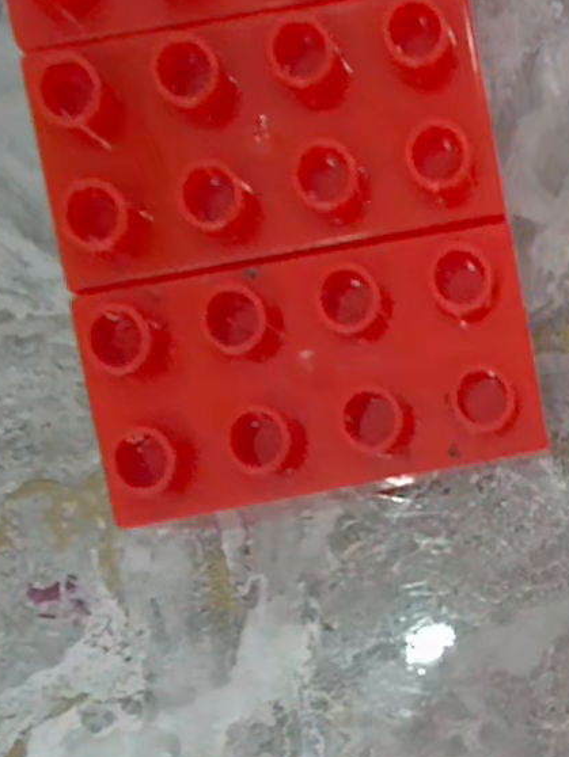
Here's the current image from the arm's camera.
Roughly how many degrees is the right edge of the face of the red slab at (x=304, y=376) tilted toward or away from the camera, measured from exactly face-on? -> 16 degrees toward
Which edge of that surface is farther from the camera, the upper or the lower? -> Upper
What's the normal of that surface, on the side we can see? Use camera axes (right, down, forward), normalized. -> (-0.29, -0.14, -0.95)
